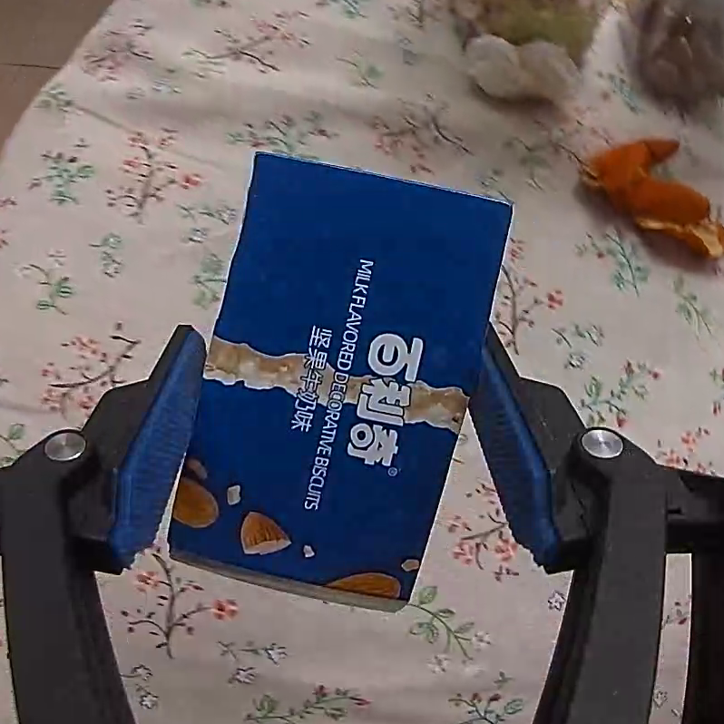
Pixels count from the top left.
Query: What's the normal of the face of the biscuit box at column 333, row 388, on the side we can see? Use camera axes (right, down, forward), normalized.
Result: x=0.00, y=0.09, z=-1.00
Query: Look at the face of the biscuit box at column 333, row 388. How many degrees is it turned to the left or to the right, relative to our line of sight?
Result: 3 degrees left
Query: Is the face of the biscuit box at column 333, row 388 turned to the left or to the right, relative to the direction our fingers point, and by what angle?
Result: 4 degrees left
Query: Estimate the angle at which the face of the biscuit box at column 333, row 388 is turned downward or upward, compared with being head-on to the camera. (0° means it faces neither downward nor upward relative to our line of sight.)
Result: 8 degrees down
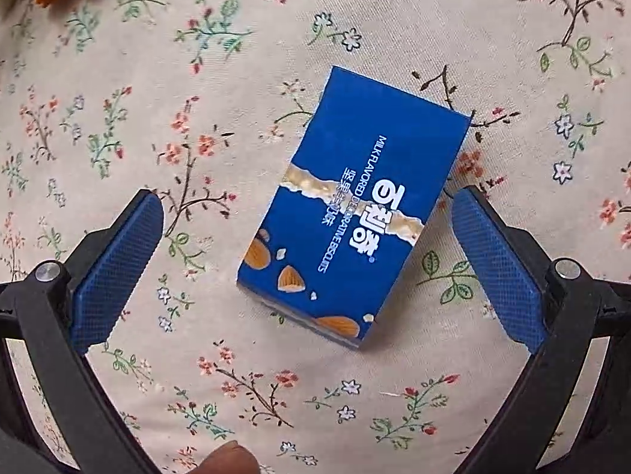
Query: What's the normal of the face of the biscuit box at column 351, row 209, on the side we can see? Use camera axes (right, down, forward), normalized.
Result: x=-0.26, y=0.18, z=-0.95
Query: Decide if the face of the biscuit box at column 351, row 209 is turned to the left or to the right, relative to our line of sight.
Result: left
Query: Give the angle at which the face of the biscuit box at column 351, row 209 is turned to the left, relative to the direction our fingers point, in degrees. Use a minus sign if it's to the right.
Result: 19
